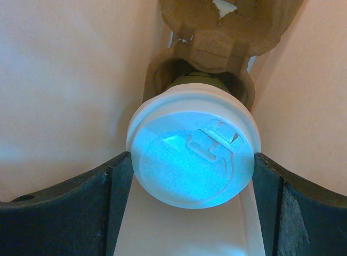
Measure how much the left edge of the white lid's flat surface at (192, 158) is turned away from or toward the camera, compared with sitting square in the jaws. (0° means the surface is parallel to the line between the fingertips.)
1 degree toward the camera

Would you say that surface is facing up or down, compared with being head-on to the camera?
Down

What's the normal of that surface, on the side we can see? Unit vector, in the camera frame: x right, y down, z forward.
x=-0.09, y=0.36, z=-0.93

